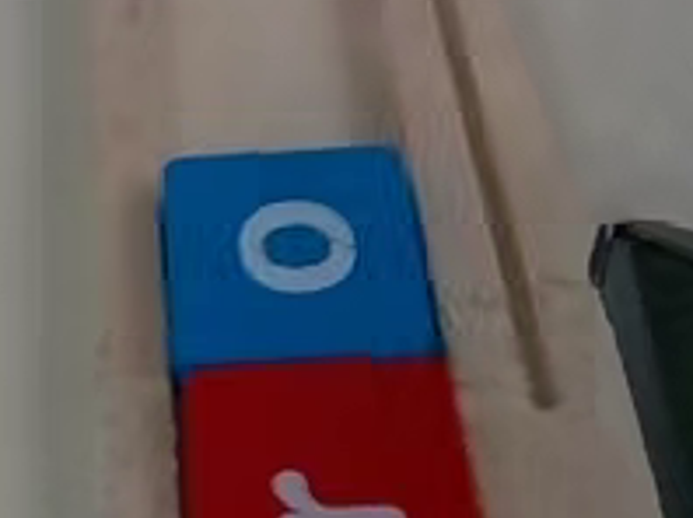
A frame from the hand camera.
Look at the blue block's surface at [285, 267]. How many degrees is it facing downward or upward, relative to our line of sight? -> 33° up
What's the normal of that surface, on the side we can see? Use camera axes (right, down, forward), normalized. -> [0.07, -0.55, -0.83]
